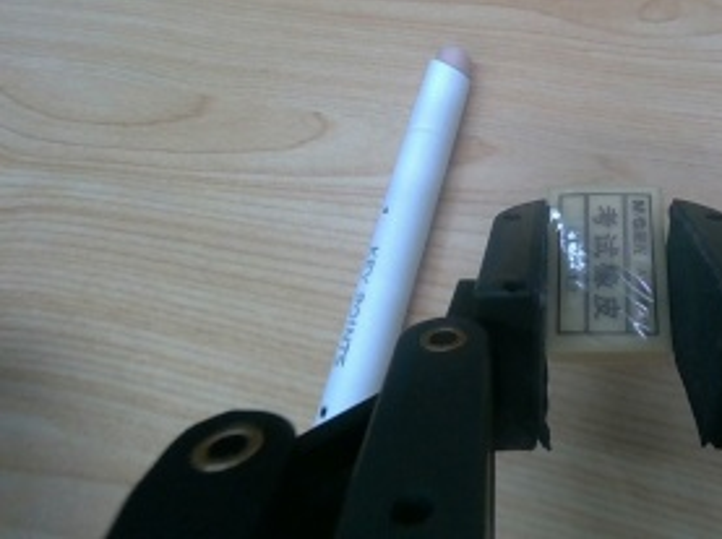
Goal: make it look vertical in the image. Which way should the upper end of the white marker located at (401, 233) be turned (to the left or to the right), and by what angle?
turn it 17 degrees to the left
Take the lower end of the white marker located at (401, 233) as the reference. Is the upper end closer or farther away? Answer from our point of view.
farther away
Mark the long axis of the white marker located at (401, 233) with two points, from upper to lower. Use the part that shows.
(459, 48) and (341, 428)
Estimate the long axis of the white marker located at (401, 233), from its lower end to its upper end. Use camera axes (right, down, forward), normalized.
x=0.28, y=-0.92, z=0.27
